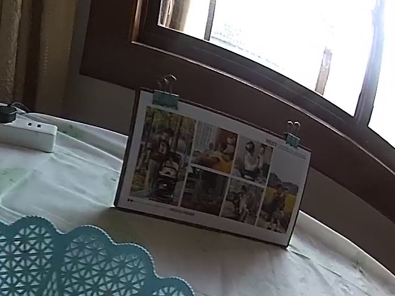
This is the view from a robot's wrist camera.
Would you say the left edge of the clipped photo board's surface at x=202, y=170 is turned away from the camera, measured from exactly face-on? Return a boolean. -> False
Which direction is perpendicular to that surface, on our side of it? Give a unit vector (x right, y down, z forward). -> x=0.43, y=0.09, z=-0.90
